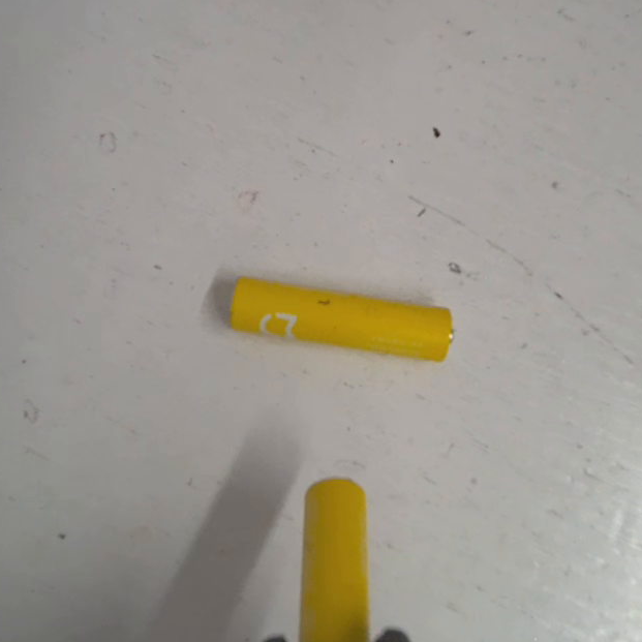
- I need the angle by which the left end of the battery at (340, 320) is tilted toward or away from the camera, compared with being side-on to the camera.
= 4° toward the camera
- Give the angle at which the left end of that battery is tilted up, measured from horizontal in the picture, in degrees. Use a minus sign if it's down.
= 9
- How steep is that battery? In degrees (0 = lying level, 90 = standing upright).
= 1°
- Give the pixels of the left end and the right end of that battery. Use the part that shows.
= (231, 303) and (451, 339)
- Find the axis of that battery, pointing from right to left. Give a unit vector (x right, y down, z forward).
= (-0.99, -0.14, -0.04)
